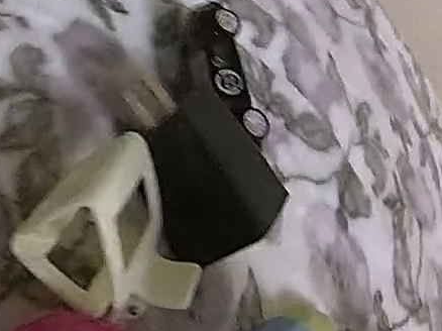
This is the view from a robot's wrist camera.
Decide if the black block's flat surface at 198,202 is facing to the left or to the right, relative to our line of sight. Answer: to the left
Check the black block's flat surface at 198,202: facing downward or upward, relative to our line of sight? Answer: downward
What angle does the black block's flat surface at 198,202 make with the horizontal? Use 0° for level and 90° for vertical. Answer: 87°
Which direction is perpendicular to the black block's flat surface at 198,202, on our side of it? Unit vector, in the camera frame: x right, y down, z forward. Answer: x=-0.39, y=0.43, z=-0.81
